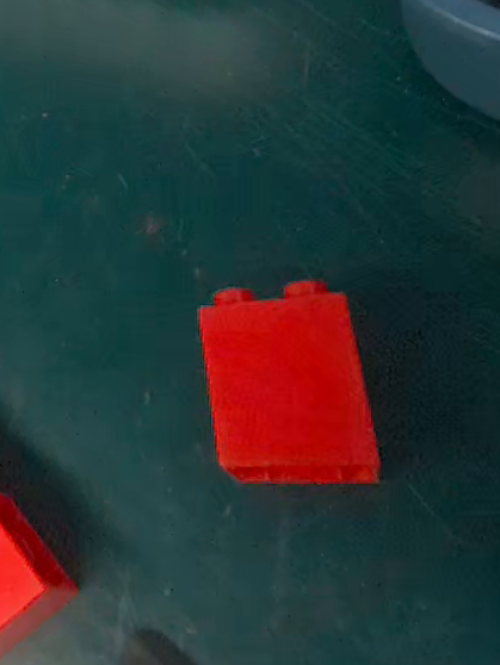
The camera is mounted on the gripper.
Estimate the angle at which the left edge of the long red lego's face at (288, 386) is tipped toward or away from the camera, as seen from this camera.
4° away.
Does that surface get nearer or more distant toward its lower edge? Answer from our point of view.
Nearer.
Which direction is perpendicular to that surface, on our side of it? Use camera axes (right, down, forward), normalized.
x=-0.10, y=-0.20, z=-0.97
